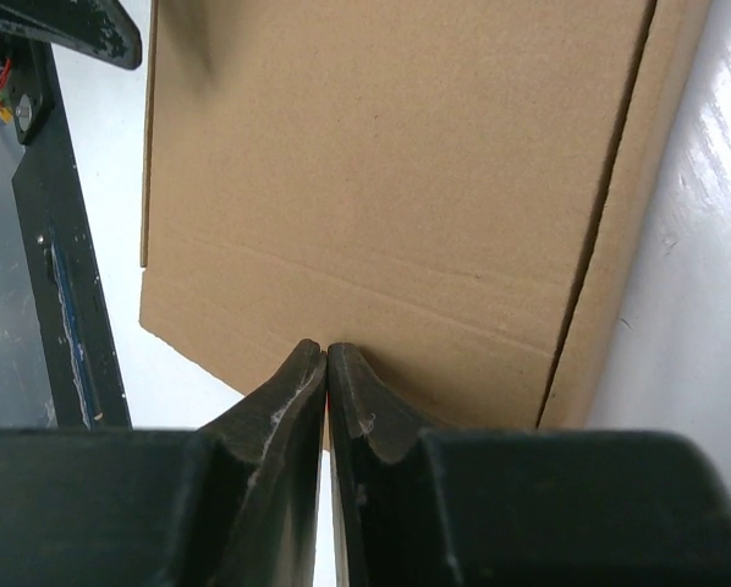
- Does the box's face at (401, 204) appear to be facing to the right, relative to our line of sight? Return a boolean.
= false
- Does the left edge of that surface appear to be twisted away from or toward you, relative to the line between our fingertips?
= away from me
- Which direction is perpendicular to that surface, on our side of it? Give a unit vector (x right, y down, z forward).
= (-0.62, 0.08, -0.78)
